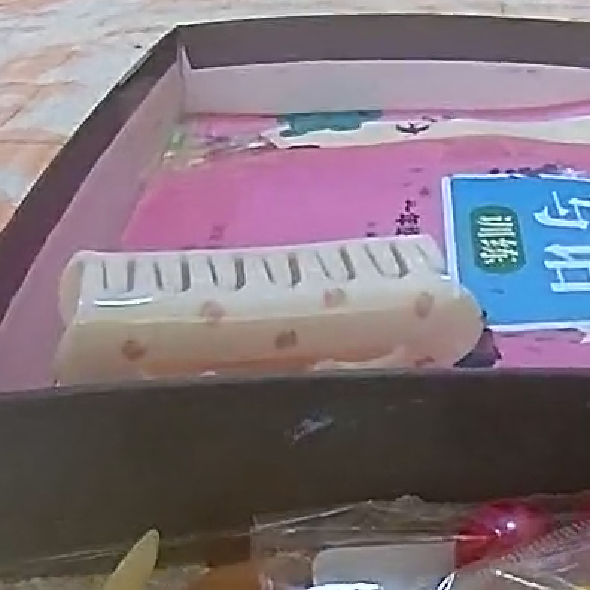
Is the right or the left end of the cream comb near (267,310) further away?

Right

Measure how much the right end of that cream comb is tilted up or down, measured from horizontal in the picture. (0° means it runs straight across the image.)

Up by 2°

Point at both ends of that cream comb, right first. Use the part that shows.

(484,309) and (53,324)

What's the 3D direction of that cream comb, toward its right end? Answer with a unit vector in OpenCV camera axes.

x=0.98, y=0.01, z=0.20

